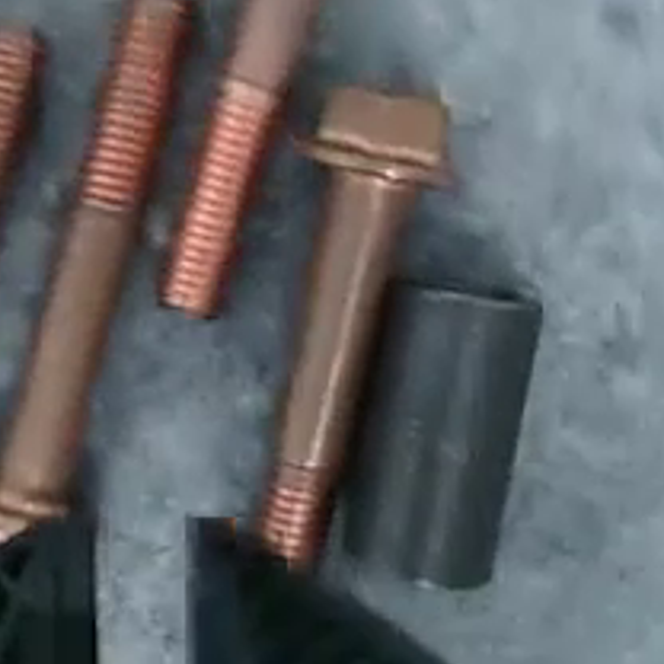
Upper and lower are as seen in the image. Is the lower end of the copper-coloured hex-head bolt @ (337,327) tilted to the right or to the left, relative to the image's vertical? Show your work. Ends: lower (279,562); upper (395,91)
Result: left
